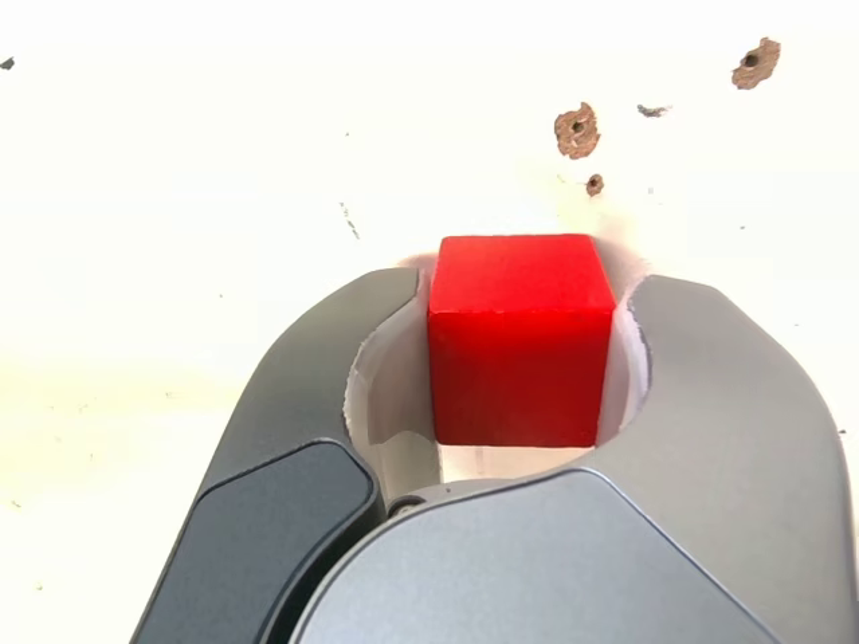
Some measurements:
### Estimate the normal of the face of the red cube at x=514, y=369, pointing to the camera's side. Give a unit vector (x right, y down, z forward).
(-0.08, 0.50, -0.86)

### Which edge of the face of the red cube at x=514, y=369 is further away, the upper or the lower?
Lower.

